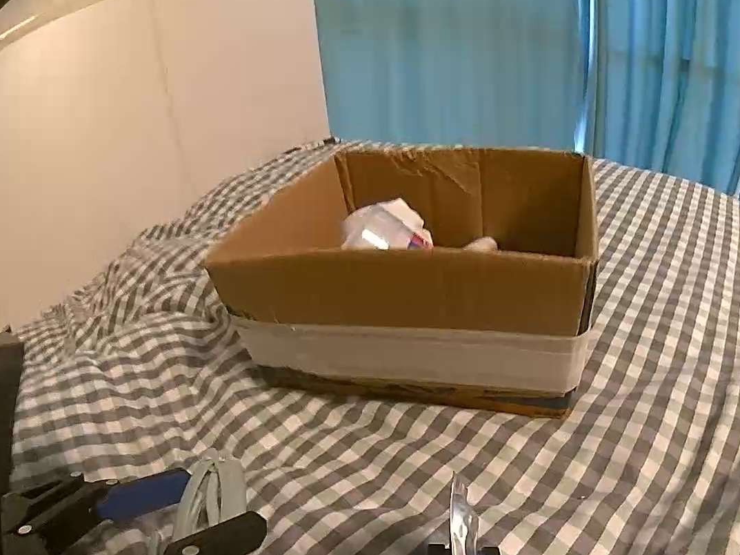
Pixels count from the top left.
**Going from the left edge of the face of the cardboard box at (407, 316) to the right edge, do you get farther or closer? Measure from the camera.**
closer

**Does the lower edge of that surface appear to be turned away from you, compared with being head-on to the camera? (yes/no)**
yes

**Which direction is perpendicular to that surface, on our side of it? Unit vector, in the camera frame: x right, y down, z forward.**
[-0.33, 0.54, -0.78]

